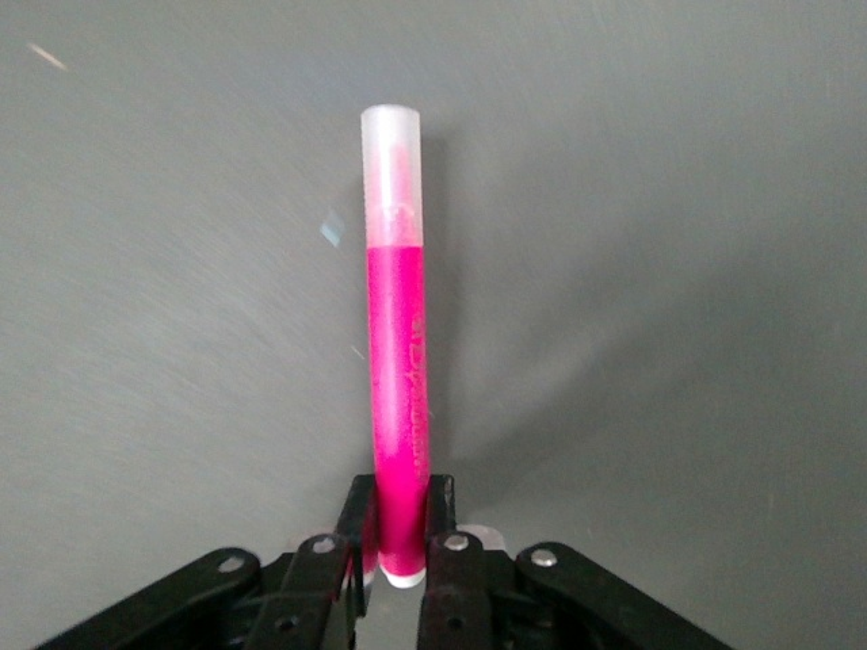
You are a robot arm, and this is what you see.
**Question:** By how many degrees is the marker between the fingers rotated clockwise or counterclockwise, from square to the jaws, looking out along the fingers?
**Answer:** 0°

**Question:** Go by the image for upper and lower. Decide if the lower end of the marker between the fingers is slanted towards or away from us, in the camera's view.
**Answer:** away from us

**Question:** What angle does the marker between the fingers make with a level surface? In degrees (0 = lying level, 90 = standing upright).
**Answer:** 0°

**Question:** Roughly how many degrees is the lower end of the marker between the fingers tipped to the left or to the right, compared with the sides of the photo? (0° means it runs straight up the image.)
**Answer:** to the right by 2°

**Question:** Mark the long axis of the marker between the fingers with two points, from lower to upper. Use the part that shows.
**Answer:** (x=405, y=588) and (x=390, y=106)

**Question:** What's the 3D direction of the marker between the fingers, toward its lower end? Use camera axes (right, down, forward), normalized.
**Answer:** [0.02, 1.00, 0.09]

